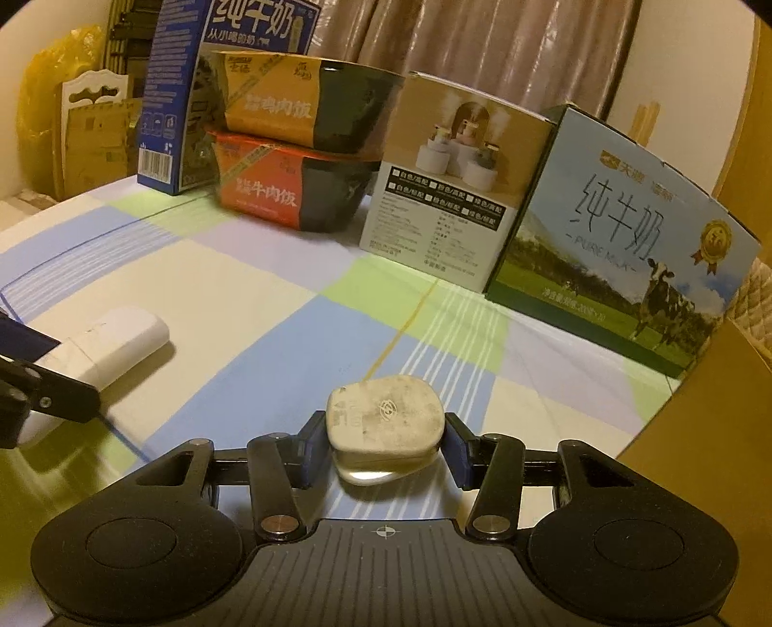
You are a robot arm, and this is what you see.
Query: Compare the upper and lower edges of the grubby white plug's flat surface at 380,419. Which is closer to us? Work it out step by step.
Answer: Normal (right, down, forward): x=-0.03, y=-0.76, z=-0.65
Result: the lower edge
